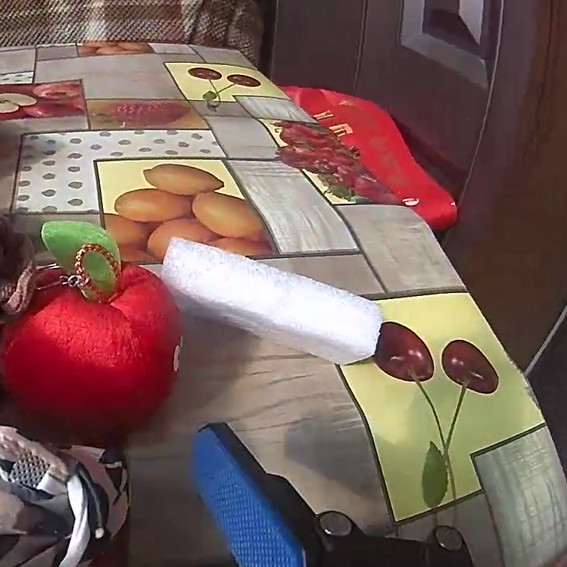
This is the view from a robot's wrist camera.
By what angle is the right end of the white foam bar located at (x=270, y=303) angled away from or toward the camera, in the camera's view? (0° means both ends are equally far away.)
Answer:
Away by 8 degrees
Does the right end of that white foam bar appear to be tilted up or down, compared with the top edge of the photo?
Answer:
Down
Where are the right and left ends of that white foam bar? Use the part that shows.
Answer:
(x=376, y=348) and (x=161, y=261)
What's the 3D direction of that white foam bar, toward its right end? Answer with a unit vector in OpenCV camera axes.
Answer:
(0.93, 0.35, 0.14)
